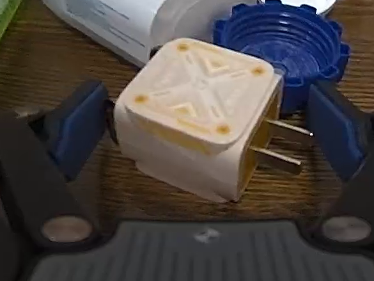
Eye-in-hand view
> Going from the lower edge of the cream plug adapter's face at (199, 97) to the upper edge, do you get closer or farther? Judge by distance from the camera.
Farther
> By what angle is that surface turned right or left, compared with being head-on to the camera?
Left by 2°
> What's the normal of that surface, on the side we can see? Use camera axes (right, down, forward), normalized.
[-0.04, -0.55, -0.83]
